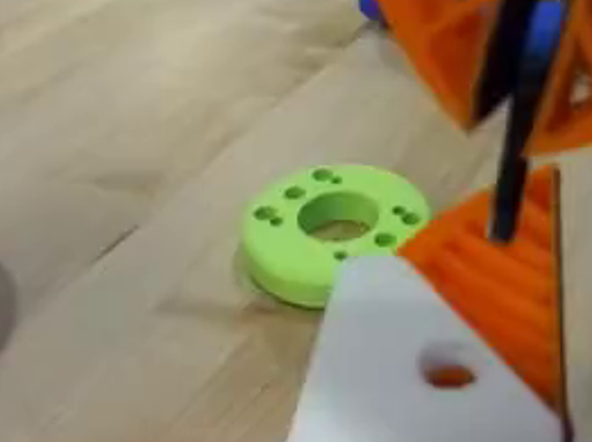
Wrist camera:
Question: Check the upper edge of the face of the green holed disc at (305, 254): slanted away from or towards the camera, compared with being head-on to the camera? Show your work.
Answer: Normal (right, down, forward): [-0.11, -0.76, -0.64]
Result: away

